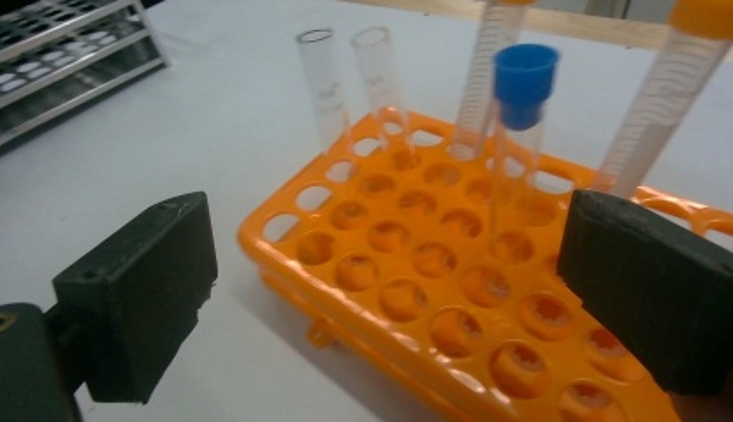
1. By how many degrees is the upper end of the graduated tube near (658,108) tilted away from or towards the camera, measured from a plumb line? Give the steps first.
Ends: upper (723,0); lower (609,194)
Axis, lower to upper (right, down, forward): x=-0.07, y=-0.67, z=-0.74
Up: x=-0.11, y=-0.66, z=-0.74
Result: 2 degrees away
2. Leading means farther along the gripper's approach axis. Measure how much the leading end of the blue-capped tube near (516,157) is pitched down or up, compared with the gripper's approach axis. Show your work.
Ends: lower (508,262); upper (526,44)
Axis, upper to lower (right, down, forward): x=0.25, y=0.58, z=0.78
Fingers: x=-0.02, y=-0.31, z=0.95
Result: 55 degrees down
